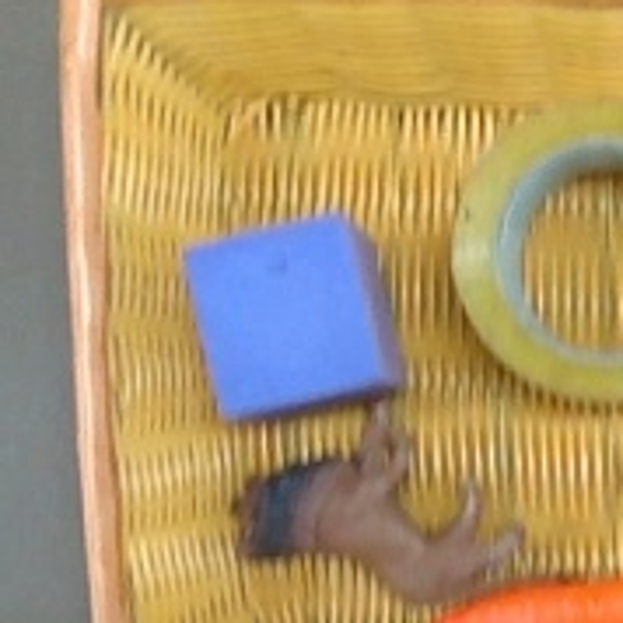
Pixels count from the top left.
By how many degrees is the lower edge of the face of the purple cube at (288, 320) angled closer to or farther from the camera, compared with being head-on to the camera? 6 degrees closer
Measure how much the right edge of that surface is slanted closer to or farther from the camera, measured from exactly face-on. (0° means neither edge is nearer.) 13 degrees closer
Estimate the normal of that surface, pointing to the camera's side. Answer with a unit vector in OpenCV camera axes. x=-0.20, y=-0.10, z=-0.97
